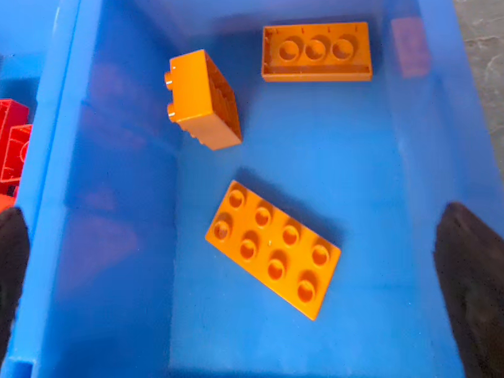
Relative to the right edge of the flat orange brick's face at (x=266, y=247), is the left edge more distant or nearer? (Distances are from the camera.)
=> more distant
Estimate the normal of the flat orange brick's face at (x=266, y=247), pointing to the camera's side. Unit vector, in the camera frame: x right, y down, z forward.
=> (-0.19, -0.11, -0.98)
